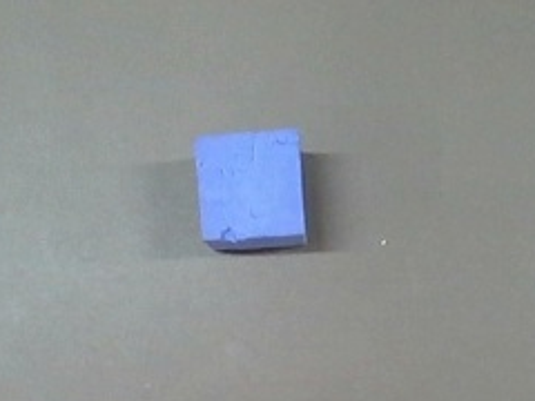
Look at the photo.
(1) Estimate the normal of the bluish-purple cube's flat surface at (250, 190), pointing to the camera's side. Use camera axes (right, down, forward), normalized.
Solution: x=-0.05, y=-0.14, z=-0.99
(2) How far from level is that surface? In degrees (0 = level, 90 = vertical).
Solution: 1 degree
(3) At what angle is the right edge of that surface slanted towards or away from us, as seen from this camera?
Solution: Towards by 4 degrees
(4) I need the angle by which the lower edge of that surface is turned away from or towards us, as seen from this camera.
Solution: Towards by 9 degrees
